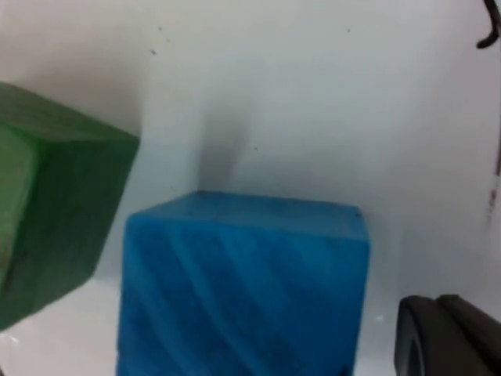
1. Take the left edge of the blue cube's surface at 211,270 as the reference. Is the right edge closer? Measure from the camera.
yes
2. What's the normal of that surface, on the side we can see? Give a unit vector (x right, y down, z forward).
(-0.18, 0.06, -0.98)
